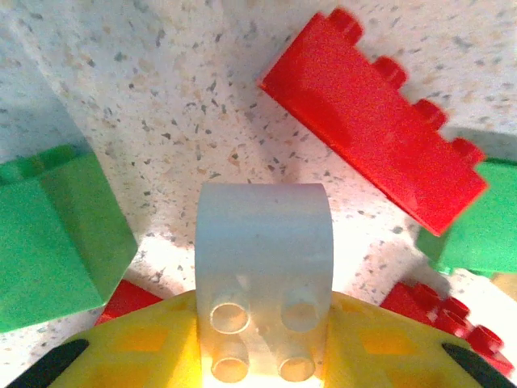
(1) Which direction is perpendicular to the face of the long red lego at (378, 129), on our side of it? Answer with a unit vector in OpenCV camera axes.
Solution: x=0.07, y=0.33, z=-0.94
